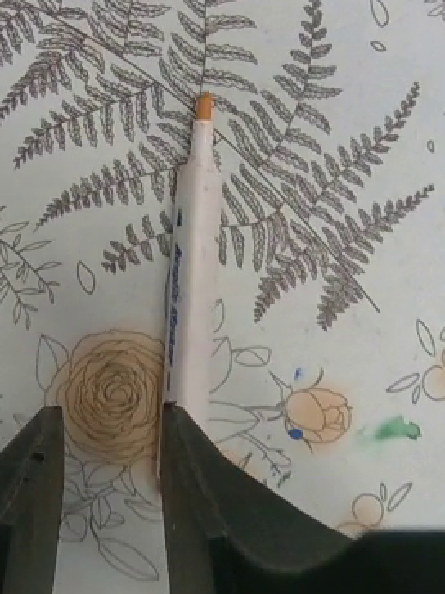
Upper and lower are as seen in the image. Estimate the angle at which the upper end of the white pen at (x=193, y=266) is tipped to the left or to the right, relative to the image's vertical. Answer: 4° right
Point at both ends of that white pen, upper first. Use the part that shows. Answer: (x=205, y=94) and (x=182, y=429)
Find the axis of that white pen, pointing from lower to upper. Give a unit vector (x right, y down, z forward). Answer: [0.07, -1.00, -0.01]
